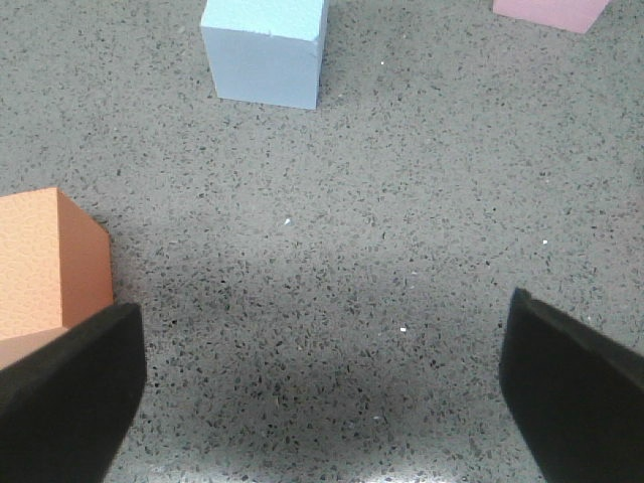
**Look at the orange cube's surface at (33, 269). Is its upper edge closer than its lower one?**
no

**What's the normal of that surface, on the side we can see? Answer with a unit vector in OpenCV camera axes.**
x=0.07, y=-0.32, z=-0.94

